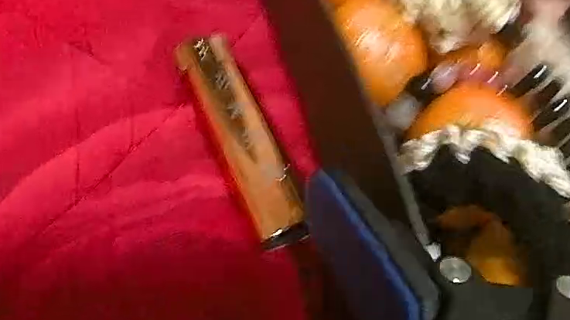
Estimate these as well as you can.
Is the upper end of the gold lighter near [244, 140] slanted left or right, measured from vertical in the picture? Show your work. Ends: upper [195, 37]; lower [291, 244]
Result: Left
